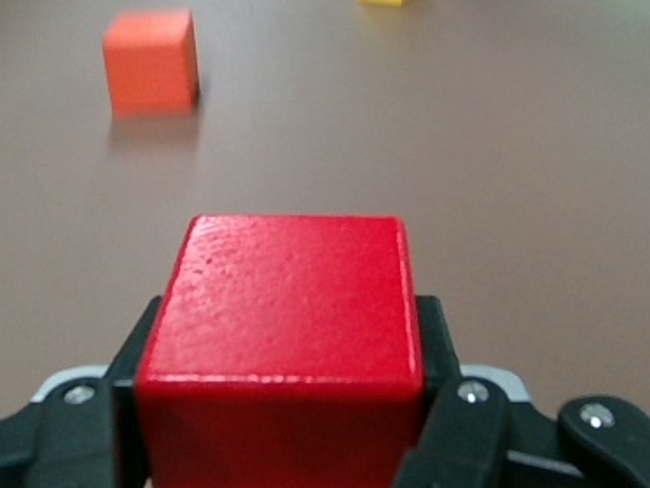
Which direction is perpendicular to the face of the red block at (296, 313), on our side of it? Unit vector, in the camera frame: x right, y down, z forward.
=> x=0.01, y=-0.75, z=-0.67
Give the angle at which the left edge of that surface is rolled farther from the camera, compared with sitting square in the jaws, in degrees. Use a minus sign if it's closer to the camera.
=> -2
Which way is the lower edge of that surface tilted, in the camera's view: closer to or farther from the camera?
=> Closer.
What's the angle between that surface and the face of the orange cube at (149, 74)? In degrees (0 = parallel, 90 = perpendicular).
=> 86 degrees.
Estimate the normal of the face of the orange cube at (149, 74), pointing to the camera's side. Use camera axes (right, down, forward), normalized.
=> x=0.07, y=0.61, z=-0.79
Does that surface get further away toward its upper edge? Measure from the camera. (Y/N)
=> N
